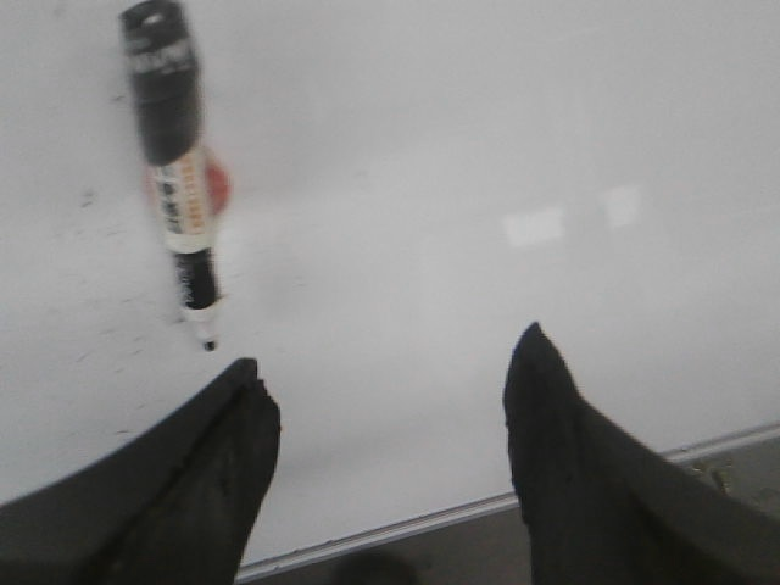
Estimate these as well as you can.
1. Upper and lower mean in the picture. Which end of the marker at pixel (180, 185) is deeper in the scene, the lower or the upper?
The lower end
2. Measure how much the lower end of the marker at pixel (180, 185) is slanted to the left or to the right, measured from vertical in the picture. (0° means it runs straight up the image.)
To the right by 9°
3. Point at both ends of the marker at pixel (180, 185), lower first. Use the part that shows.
(208, 351) and (150, 0)
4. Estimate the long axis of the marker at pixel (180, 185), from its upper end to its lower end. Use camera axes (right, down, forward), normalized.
x=-0.08, y=0.74, z=0.67
